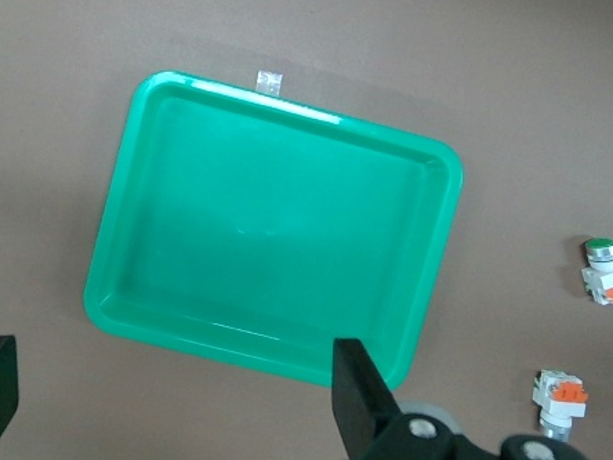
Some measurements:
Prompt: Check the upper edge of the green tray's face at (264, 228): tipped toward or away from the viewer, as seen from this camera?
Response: Toward the viewer.

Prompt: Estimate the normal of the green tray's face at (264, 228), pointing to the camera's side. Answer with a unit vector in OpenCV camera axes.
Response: (0.20, 0.20, -0.96)

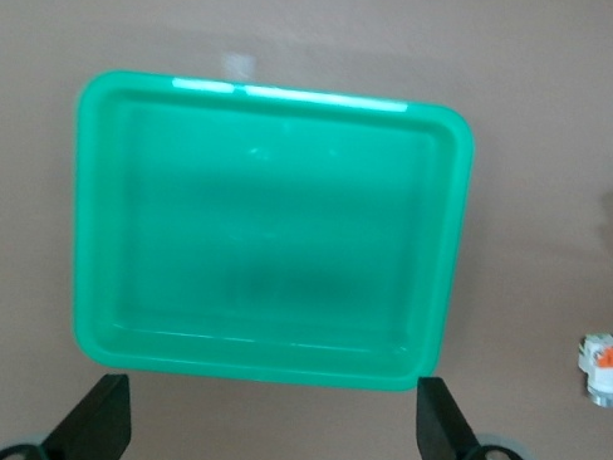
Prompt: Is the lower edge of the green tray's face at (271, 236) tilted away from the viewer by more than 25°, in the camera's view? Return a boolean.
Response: False

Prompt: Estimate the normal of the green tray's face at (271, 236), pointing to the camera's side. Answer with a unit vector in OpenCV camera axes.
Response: (0.03, 0.24, -0.97)

